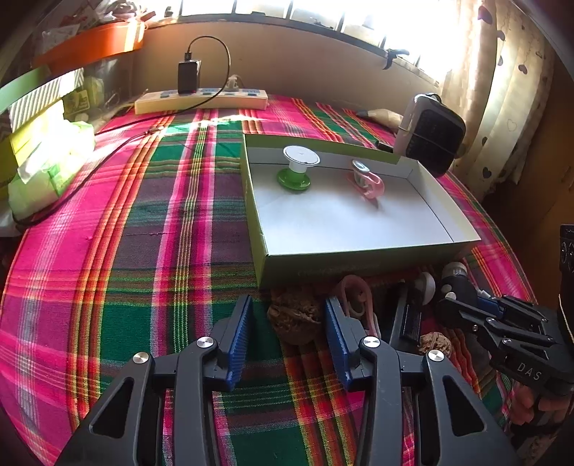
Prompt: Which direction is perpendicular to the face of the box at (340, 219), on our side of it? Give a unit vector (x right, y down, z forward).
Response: [0.20, -0.64, -0.74]

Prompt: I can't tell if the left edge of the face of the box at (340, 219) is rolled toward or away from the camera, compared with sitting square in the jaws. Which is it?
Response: Toward the camera

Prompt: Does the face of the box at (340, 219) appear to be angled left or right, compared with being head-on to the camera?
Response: Right

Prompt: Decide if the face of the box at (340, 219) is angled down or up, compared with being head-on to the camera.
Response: Up

